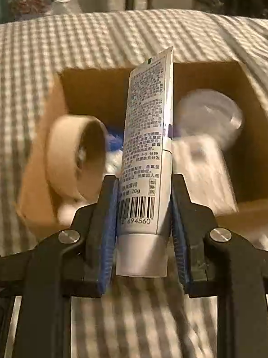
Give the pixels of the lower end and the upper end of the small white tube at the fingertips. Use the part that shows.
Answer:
140,276 and 152,46
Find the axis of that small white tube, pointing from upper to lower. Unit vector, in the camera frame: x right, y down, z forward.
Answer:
x=-0.07, y=0.95, z=-0.32
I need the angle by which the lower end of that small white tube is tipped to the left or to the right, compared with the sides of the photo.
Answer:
left by 3°
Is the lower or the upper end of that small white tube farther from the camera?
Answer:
upper
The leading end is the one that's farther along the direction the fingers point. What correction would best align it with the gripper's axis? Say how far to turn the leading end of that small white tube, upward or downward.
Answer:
turn it down by 43°
